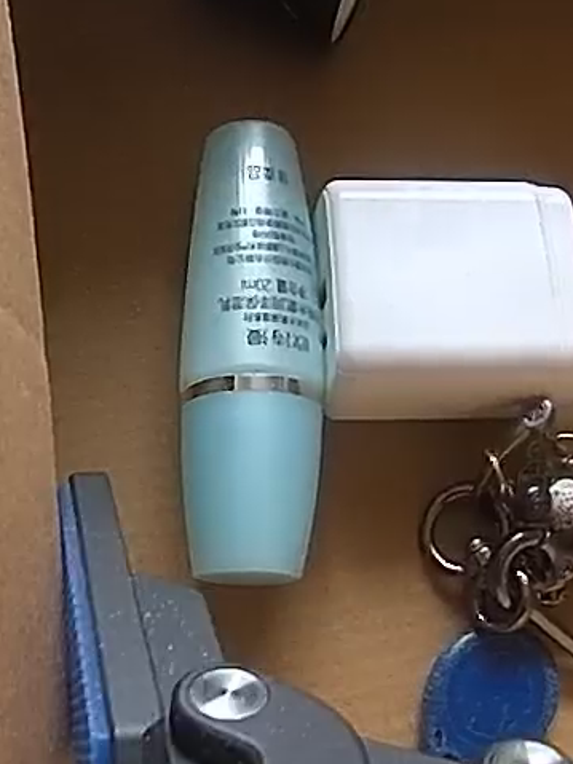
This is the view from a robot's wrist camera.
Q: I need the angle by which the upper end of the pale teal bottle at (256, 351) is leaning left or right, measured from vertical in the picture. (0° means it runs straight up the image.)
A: 0 deg
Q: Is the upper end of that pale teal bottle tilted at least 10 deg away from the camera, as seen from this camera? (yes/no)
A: Yes
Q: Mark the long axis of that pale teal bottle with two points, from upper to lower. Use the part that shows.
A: (249, 120) and (252, 583)
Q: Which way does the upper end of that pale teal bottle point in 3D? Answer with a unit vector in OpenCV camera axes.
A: [-0.02, -0.95, 0.30]
